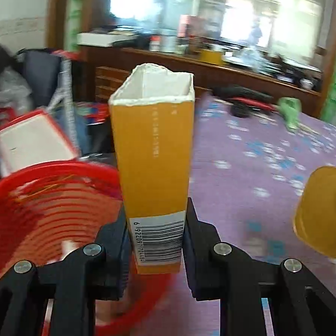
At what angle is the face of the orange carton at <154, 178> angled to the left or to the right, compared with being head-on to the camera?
Right by 6 deg
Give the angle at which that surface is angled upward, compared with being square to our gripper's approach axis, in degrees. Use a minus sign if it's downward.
-17
